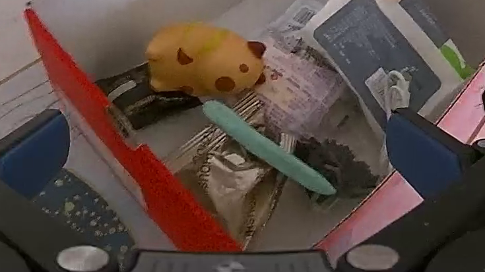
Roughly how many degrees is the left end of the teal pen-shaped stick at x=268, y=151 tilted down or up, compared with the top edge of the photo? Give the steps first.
Ends: left x=204, y=103; right x=333, y=197
Result: Up by 36 degrees.
